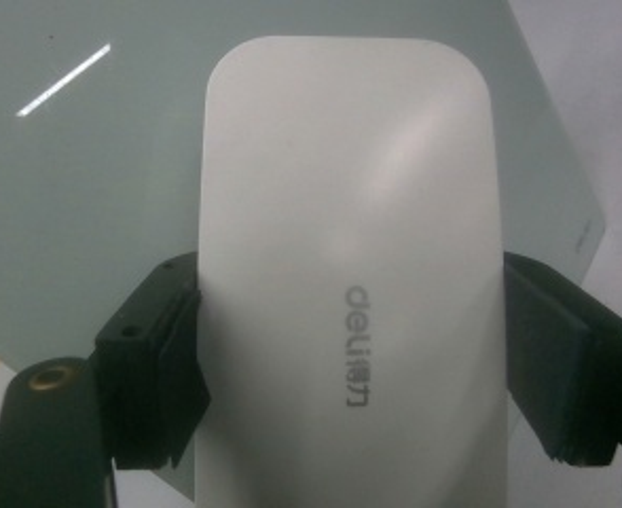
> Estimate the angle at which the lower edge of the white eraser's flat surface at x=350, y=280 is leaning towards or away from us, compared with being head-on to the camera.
Towards us by 5 degrees.
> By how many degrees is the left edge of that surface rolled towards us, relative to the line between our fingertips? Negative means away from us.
-1
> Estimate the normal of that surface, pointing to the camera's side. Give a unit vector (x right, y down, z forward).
[-0.01, -0.15, -0.99]
